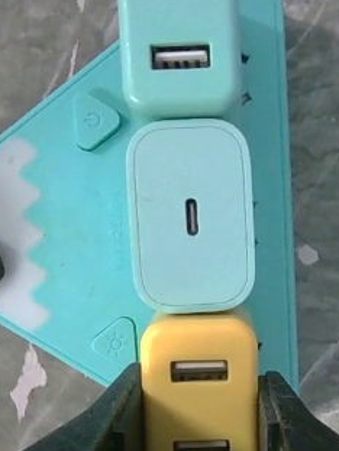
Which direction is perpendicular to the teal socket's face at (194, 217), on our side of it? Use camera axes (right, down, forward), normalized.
x=-0.15, y=-0.04, z=-0.99
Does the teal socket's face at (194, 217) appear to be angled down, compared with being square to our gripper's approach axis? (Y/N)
N
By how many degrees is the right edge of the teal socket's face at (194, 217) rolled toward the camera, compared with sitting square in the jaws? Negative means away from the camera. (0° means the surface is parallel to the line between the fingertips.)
2
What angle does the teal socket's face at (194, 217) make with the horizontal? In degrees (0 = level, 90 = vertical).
24°
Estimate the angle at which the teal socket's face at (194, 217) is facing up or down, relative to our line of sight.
up by 3°
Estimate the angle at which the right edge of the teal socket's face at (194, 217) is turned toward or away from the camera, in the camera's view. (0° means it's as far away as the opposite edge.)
toward the camera by 6°
